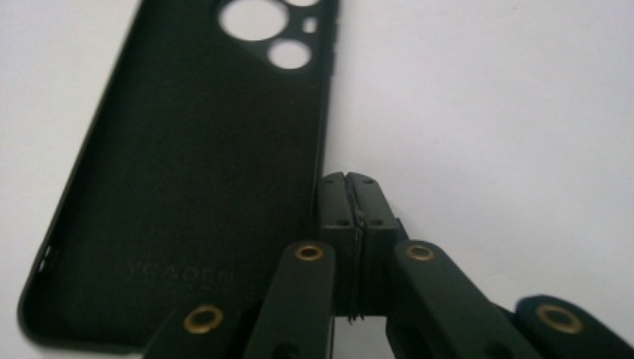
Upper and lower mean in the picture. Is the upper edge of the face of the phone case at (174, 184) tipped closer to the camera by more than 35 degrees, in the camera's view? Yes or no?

no

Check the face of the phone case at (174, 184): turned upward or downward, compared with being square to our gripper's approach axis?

up

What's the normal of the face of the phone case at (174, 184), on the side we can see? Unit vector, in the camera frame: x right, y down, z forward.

x=0.10, y=-0.35, z=-0.93

